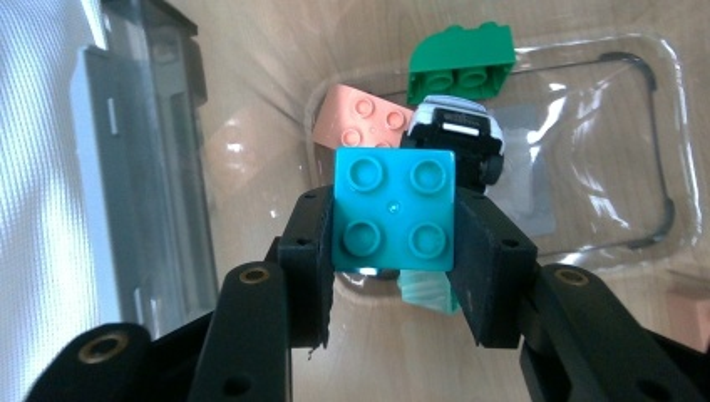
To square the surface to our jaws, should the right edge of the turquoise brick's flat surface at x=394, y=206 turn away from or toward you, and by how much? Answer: Turn it 3 degrees away from me
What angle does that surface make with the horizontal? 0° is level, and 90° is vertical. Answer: 5 degrees
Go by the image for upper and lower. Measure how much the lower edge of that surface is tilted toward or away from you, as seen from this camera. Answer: 3 degrees toward
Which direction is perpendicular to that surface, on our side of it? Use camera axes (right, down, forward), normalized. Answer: (-0.04, -0.06, -1.00)
